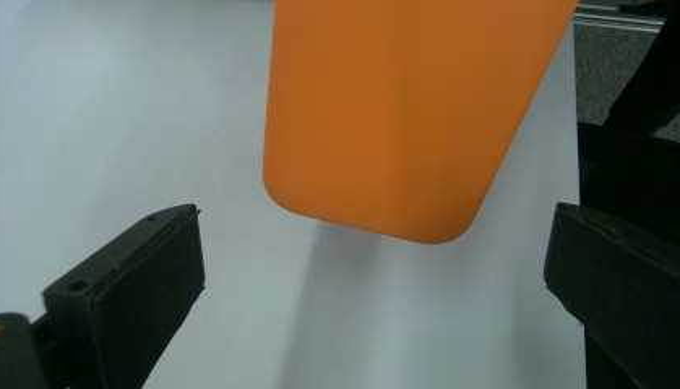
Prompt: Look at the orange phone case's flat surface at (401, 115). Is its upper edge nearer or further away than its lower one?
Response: Nearer

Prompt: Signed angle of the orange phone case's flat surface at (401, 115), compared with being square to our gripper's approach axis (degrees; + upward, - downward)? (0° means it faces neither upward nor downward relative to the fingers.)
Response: -12

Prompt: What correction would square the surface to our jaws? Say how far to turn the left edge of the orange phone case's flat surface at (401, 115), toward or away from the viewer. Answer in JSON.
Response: {"turn": "toward", "degrees": 8}

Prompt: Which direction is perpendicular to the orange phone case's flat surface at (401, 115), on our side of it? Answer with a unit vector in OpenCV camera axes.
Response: [-0.14, 0.50, -0.86]

